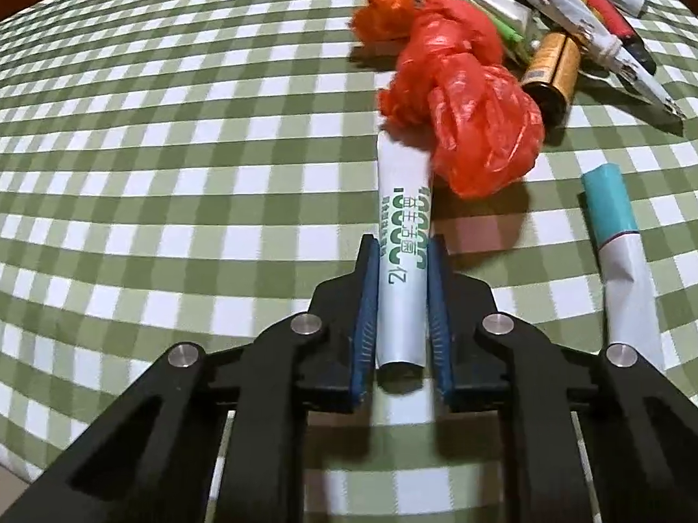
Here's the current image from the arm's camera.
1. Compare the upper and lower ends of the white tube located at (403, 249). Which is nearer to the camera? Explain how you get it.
Ends: upper (406, 129); lower (401, 368)
Axis, lower to upper (right, down, forward): (0.09, -0.91, 0.40)
Result: Lower
